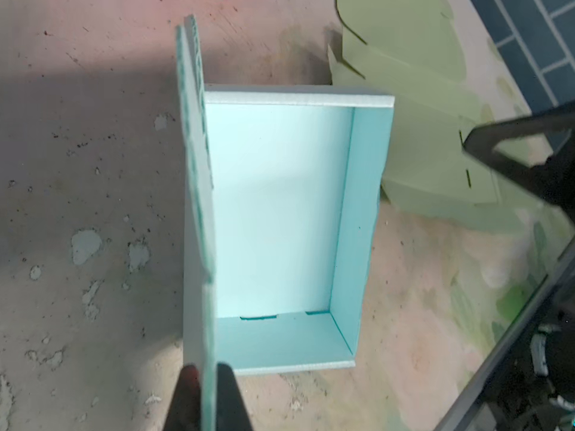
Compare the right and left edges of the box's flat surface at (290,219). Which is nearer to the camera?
left
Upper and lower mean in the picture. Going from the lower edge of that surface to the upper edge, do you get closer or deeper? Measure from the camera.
closer
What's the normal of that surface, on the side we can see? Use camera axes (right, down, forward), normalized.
[0.27, 0.44, -0.86]
